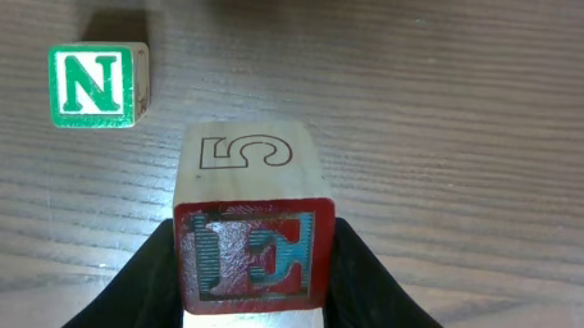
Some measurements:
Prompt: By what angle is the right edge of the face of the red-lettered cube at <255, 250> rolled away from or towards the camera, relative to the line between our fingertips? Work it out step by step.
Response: Normal (right, down, forward): [0.13, 0.50, -0.86]
Line between the fingertips: [0.99, 0.00, 0.11]
Result: 2° away.

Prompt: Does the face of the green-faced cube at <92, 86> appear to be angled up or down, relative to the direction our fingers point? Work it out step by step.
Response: Normal (right, down, forward): [0.15, 0.30, -0.94]
Fingers: [-0.09, -0.57, 0.81]
Result: Up.

